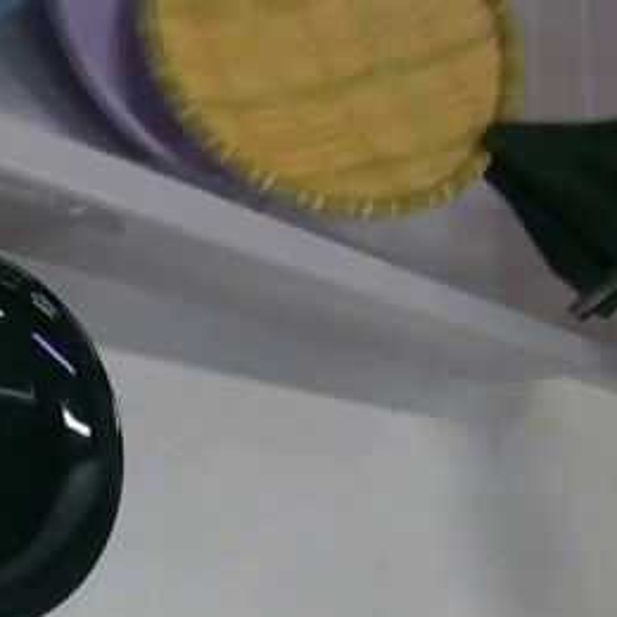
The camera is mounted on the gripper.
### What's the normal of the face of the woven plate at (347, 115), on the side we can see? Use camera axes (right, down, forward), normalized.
x=0.41, y=-0.37, z=-0.83

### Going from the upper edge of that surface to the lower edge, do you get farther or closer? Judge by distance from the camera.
closer

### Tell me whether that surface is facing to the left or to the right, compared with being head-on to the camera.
right

